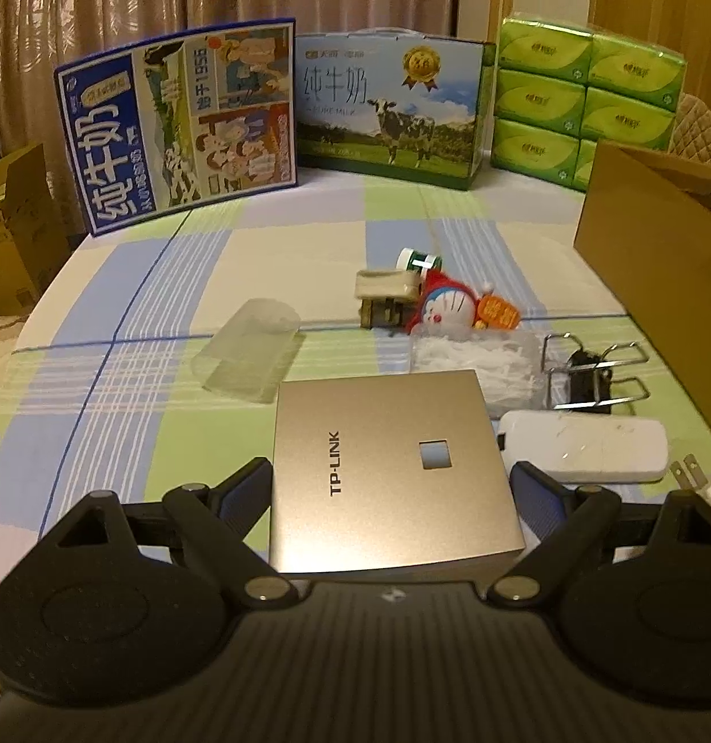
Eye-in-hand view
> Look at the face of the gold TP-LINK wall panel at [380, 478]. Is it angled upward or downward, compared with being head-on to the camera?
up
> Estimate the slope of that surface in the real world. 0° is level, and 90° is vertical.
3°
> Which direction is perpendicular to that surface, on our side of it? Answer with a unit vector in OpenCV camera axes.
(-0.07, -0.68, -0.73)
